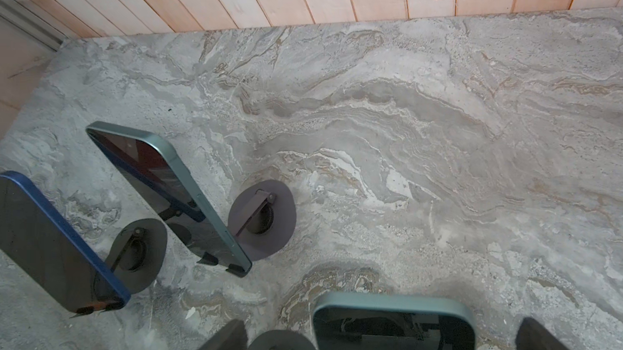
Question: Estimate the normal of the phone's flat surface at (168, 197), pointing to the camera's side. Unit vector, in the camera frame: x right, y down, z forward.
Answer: [-0.49, 0.65, -0.58]

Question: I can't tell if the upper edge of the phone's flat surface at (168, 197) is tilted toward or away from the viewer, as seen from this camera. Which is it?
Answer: Toward.

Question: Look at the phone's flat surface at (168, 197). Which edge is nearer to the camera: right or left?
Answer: Right.

